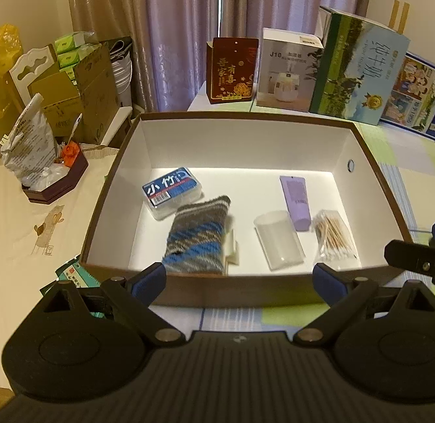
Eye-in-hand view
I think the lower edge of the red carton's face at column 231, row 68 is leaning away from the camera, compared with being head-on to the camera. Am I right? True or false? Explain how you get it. Normal (right, down, forward): (0.16, 0.78, -0.60)
Result: true
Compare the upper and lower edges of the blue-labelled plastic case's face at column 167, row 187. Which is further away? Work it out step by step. Normal (right, down, forward): (0.00, -0.56, -0.83)
Result: upper
